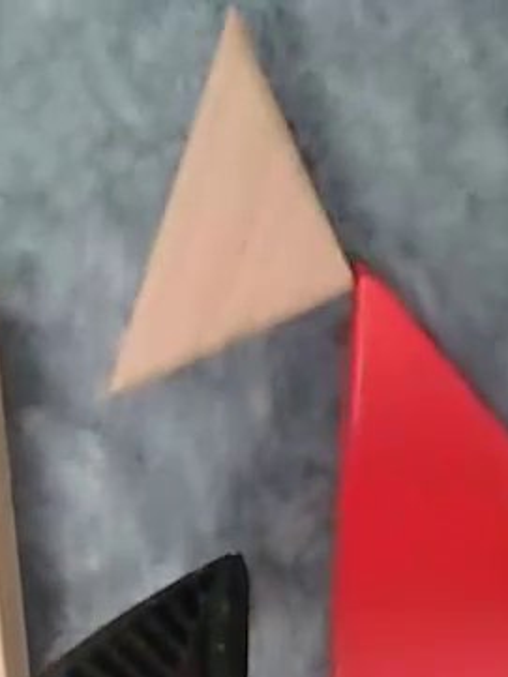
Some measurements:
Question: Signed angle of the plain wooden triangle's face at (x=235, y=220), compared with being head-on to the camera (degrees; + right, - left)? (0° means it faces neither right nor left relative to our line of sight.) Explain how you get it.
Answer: Normal (right, down, forward): [-0.09, 0.16, -0.98]
Result: -7

